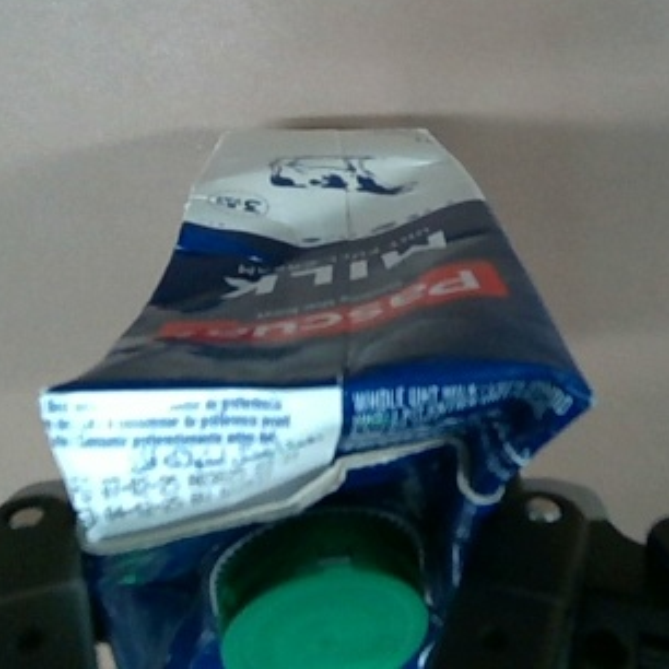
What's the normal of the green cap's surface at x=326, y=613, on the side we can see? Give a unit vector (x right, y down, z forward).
[0.09, 0.56, -0.82]
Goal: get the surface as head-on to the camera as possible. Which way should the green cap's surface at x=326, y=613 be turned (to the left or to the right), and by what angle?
Turn it 8 degrees to the left.
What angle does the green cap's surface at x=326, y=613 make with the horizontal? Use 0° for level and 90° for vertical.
15 degrees.
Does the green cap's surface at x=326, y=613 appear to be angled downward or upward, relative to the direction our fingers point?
Downward.
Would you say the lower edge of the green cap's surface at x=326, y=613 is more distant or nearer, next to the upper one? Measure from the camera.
More distant.
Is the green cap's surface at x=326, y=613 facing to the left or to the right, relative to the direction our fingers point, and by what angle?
8 degrees to the right.
